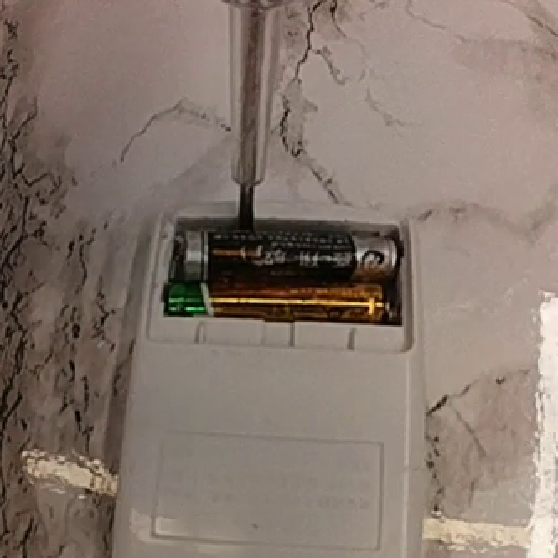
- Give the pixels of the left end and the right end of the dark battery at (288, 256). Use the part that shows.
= (178, 259) and (398, 257)
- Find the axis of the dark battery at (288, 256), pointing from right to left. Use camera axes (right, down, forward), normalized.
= (-1.00, 0.01, -0.05)
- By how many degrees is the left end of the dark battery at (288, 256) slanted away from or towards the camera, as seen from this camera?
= towards by 4°
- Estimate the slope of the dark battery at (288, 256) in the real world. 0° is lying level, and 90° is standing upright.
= 5°
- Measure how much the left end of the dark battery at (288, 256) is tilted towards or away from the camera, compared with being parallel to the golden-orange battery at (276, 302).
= towards by 3°
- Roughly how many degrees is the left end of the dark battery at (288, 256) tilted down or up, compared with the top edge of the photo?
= down by 1°
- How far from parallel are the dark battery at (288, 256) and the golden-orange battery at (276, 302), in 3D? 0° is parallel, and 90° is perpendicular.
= 4°
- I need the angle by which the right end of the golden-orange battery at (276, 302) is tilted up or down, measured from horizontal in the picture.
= down by 2°
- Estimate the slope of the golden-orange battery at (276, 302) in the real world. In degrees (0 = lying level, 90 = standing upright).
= 3°
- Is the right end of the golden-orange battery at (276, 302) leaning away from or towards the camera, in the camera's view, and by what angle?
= 0°
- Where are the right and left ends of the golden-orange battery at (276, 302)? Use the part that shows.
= (386, 307) and (166, 299)
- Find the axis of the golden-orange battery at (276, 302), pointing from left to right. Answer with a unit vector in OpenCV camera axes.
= (1.00, 0.04, 0.00)
